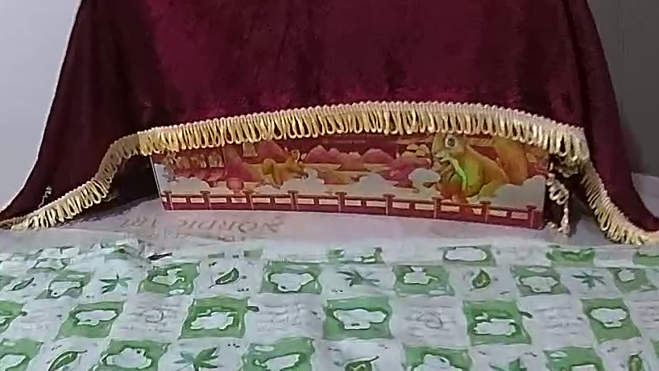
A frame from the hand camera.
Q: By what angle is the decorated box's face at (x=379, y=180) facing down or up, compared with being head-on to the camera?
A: down by 22°
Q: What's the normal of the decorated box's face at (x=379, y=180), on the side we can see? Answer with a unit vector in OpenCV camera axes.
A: x=-0.16, y=0.39, z=-0.91
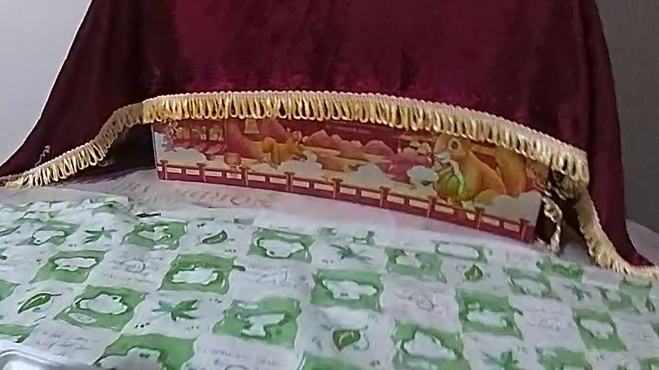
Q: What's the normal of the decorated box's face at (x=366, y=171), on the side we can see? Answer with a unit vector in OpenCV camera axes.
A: x=-0.19, y=0.32, z=-0.93
